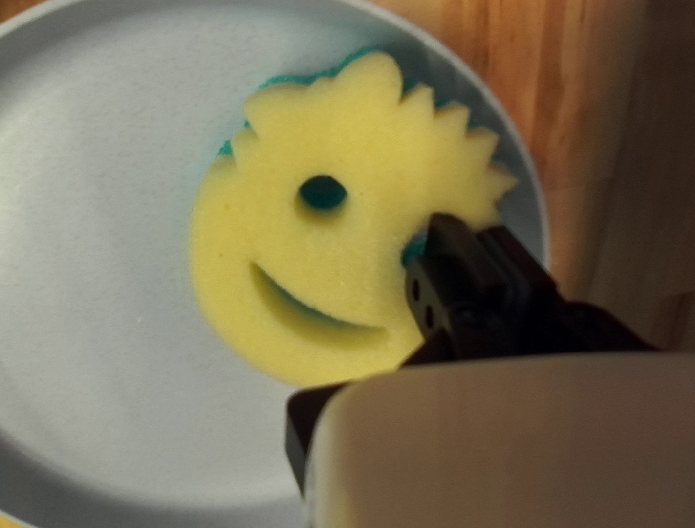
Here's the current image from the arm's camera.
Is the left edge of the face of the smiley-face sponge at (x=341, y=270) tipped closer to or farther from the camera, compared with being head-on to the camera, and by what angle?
closer by 2 degrees

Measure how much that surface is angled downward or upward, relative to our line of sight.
down by 21 degrees

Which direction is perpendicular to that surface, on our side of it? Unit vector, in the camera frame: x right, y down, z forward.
[0.05, 0.34, -0.94]

